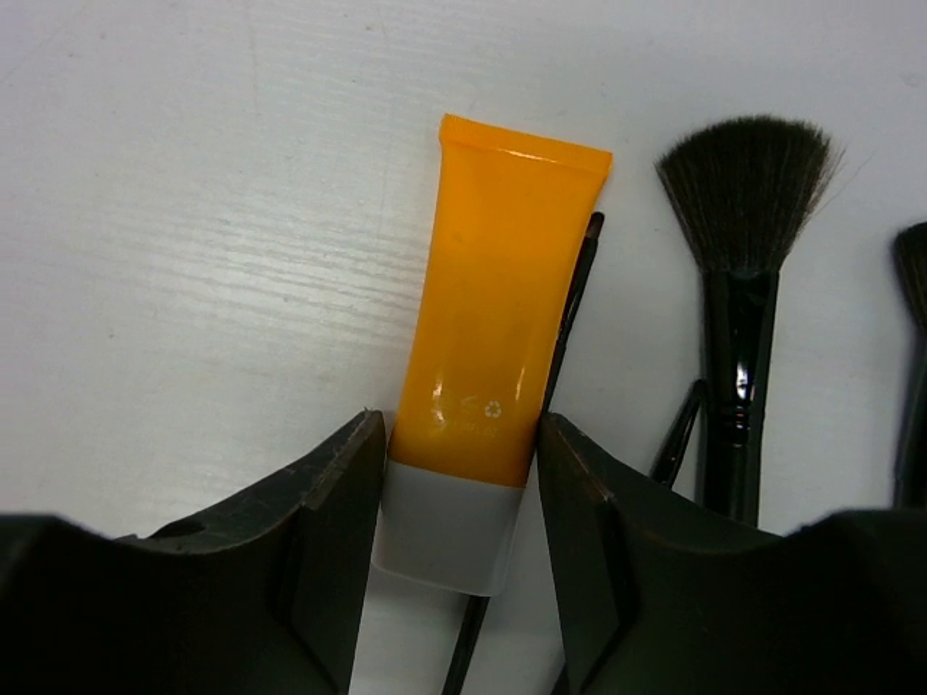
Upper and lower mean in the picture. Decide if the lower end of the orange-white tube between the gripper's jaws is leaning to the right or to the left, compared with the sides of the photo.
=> left
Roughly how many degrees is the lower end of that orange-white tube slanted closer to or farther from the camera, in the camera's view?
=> 0 degrees
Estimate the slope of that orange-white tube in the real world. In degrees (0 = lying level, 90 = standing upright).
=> 0 degrees
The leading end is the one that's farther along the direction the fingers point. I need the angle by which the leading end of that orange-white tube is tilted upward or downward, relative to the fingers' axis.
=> up by 40 degrees
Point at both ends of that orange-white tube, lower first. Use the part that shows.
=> (434,585) and (529,131)
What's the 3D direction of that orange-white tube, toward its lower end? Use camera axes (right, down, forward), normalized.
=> [-0.21, 0.98, -0.01]
